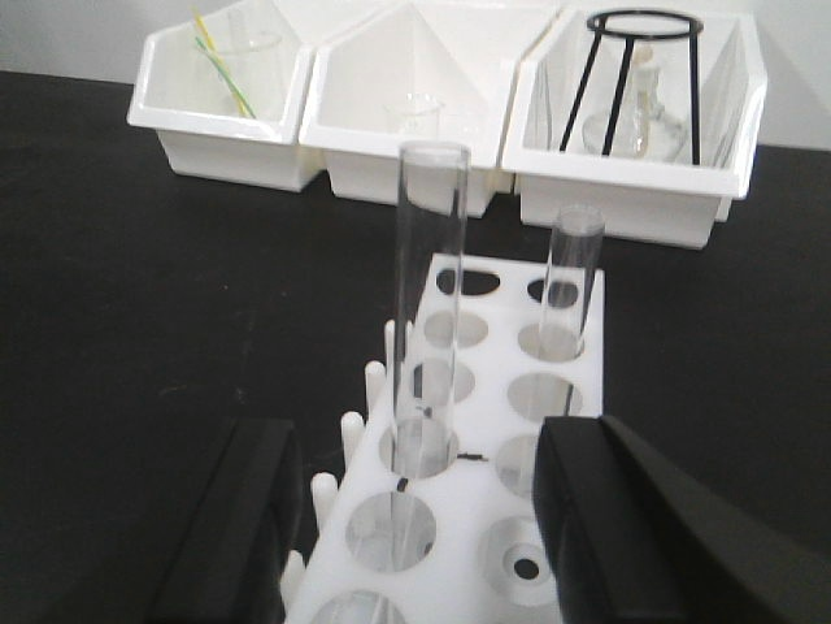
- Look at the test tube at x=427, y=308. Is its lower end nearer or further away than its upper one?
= further away
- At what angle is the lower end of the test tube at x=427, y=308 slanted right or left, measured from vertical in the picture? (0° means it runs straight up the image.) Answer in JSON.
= {"direction": "left", "degrees": 2}
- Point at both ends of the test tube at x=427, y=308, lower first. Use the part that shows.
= x=420, y=478 and x=434, y=142
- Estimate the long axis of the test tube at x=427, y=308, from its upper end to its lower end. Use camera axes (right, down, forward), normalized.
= [-0.03, 0.89, 0.45]
